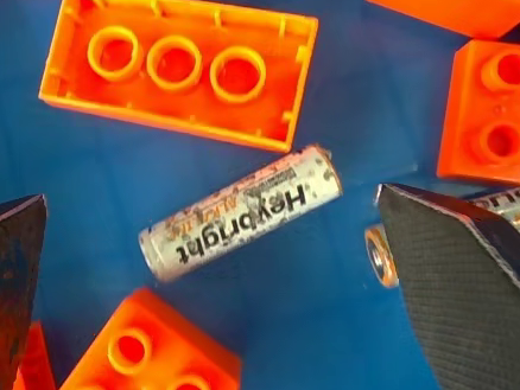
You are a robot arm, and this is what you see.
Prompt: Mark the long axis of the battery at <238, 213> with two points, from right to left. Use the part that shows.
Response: <334, 163> and <146, 262>

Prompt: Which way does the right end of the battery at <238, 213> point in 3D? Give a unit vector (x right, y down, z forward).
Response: [0.88, -0.47, 0.06]

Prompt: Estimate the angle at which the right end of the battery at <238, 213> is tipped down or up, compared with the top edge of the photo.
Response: 28° up

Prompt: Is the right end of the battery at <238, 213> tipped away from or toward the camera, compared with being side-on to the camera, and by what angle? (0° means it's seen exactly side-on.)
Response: 0°

